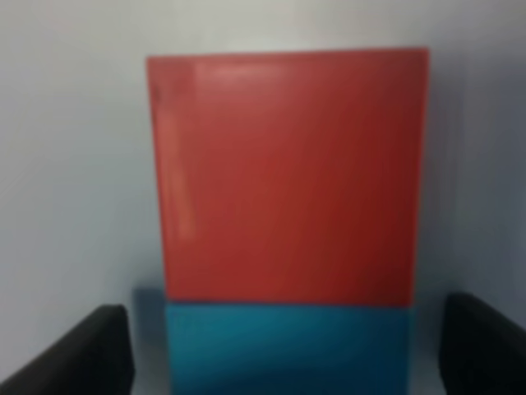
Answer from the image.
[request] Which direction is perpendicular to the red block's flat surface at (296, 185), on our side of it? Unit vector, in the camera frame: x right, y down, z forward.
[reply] [-0.08, 0.29, -0.95]
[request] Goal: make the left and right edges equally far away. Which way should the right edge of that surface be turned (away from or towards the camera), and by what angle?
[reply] Turn it 1° away from the camera.
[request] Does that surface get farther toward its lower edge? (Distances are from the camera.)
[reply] Yes.
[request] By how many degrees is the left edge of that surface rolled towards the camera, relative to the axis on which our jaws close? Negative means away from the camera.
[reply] -5
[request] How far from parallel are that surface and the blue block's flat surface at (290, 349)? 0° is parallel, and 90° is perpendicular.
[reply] 1°.
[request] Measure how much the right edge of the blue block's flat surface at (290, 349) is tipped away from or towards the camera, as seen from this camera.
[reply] 2° towards the camera.
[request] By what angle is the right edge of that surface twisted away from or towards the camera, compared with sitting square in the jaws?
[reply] 5° towards the camera.
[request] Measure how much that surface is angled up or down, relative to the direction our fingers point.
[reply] 6° up.
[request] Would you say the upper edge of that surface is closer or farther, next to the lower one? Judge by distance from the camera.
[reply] Closer.
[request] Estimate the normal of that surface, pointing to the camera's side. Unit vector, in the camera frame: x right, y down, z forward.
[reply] [-0.08, 0.27, -0.96]
